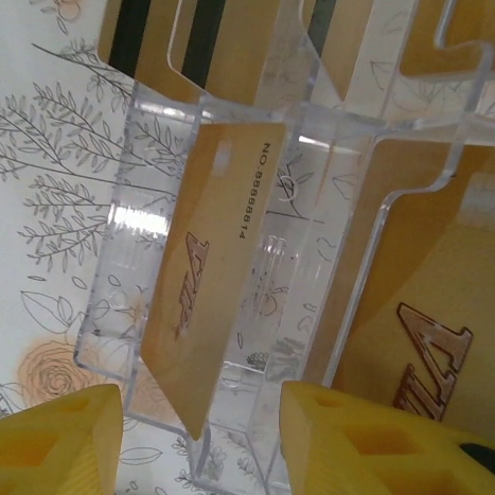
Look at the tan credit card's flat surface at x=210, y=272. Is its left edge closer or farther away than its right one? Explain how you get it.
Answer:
Normal (right, down, forward): x=-0.80, y=-0.14, z=-0.59
Result: farther away
